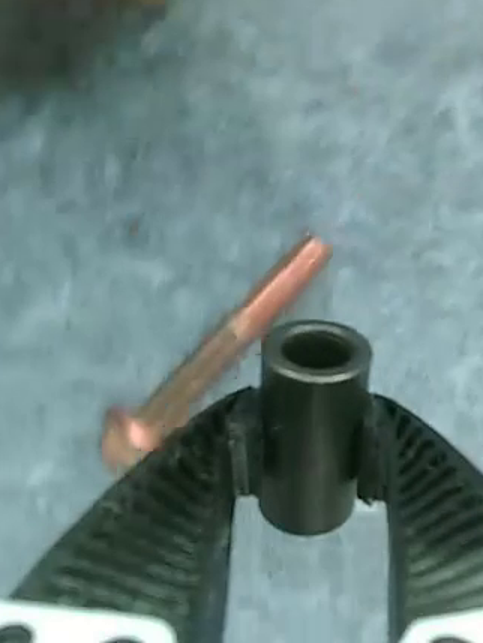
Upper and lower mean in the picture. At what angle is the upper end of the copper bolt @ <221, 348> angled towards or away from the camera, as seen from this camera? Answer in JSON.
{"direction": "towards", "degrees": 13}

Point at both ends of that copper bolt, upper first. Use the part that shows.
<326, 241> and <106, 465>

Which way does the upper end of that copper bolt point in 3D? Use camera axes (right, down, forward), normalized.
[0.69, -0.71, -0.16]

